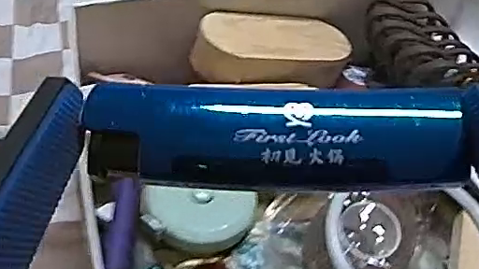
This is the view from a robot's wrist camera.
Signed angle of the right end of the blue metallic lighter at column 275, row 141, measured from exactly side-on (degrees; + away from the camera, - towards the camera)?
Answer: -3
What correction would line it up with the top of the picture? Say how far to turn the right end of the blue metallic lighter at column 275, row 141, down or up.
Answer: Turn it 1 degree up
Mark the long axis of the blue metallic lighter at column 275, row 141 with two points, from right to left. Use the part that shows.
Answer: column 469, row 134 and column 81, row 131
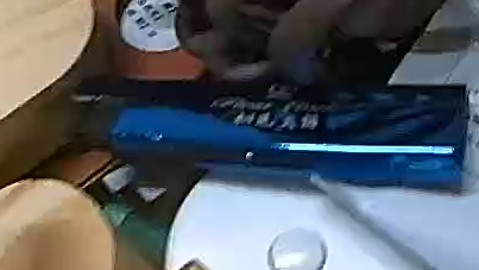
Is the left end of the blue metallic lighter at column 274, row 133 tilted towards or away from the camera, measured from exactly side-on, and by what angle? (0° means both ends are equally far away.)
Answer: 24 degrees away from the camera
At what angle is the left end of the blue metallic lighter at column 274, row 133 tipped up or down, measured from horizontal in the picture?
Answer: 4 degrees up
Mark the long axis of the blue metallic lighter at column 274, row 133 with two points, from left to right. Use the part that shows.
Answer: column 79, row 115 and column 469, row 141
